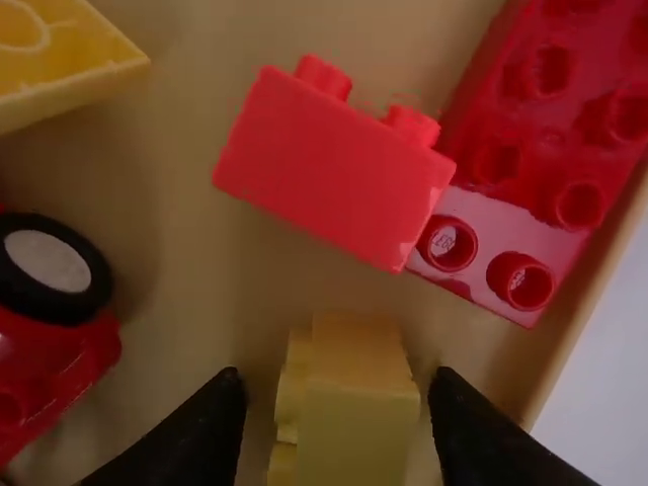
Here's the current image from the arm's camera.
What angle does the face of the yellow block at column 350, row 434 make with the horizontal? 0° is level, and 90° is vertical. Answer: 5 degrees.
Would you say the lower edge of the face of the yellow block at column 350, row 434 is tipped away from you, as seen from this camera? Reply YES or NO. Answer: YES
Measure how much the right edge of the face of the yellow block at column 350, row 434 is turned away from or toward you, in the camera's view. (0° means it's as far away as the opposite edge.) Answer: Toward by 3 degrees.
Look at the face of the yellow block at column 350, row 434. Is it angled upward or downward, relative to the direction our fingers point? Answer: Up.
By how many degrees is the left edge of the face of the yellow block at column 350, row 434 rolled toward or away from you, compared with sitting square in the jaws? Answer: Away by 5 degrees.
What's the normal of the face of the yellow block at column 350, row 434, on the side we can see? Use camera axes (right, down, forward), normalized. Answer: (-0.11, 0.17, -0.98)
